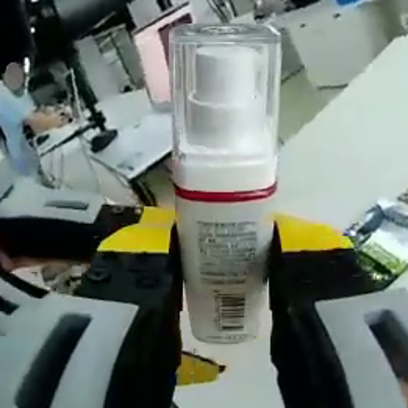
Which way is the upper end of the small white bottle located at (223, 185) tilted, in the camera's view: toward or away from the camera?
toward the camera
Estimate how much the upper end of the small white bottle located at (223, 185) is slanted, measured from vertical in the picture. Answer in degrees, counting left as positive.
1
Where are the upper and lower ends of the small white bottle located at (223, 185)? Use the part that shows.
(222, 25) and (225, 343)
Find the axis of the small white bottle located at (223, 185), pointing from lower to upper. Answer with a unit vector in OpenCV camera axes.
x=-0.03, y=-0.85, z=-0.52
